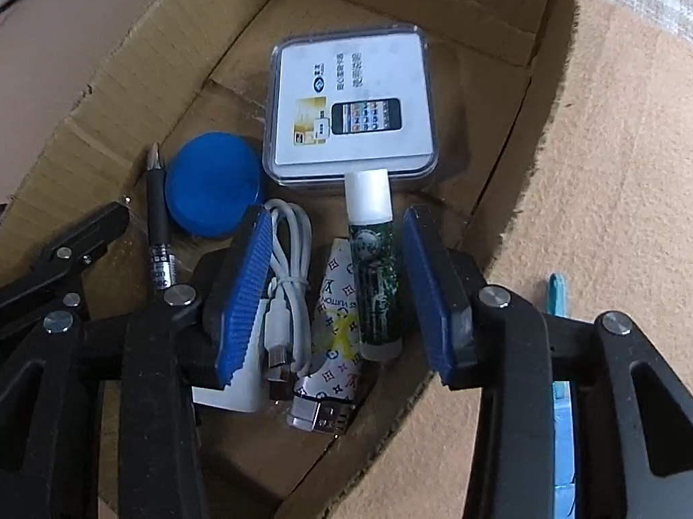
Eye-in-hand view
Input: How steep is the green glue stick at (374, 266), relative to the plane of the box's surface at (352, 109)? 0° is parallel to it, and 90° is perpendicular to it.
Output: 16°
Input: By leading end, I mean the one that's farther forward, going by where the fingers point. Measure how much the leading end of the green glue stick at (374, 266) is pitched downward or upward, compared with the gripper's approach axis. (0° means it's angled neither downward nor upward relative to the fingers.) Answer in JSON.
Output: {"direction": "up", "degrees": 65}
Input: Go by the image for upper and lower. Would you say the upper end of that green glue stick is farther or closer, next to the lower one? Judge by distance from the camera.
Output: Closer
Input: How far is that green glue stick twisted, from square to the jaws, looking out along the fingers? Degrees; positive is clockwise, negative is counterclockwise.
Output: -7
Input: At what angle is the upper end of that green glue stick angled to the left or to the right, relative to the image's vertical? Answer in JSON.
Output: {"direction": "left", "degrees": 6}
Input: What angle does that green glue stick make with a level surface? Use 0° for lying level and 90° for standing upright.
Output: 18°
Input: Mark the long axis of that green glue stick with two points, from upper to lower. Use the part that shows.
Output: (364, 170) and (383, 361)
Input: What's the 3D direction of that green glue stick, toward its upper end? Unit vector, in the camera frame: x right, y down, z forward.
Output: x=-0.10, y=-0.98, z=-0.19
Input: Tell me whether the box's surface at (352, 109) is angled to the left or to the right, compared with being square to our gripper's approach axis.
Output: Left
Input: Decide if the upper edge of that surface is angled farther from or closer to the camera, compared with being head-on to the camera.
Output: Farther
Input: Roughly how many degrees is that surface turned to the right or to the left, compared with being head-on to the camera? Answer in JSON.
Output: {"direction": "left", "degrees": 11}
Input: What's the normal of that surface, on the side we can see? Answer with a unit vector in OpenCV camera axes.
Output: x=-0.18, y=-0.08, z=-0.98
